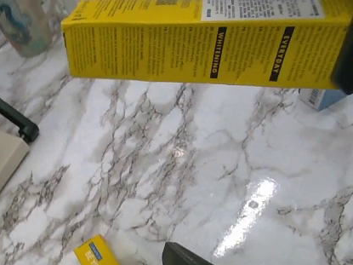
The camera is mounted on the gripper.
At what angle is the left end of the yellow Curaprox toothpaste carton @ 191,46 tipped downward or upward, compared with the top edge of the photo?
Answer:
Up by 3 degrees
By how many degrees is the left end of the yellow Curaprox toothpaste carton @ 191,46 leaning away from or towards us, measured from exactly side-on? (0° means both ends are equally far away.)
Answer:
Away by 1 degree
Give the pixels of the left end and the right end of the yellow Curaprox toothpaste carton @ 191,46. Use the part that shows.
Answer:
62,40 and 346,53
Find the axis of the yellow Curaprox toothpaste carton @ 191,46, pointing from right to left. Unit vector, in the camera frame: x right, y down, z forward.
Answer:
[-0.99, -0.14, 0.02]
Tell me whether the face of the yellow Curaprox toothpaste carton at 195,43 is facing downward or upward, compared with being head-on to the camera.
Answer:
Down
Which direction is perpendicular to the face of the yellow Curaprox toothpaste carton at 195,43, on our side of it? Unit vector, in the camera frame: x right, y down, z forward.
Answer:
[-0.08, 0.55, -0.83]
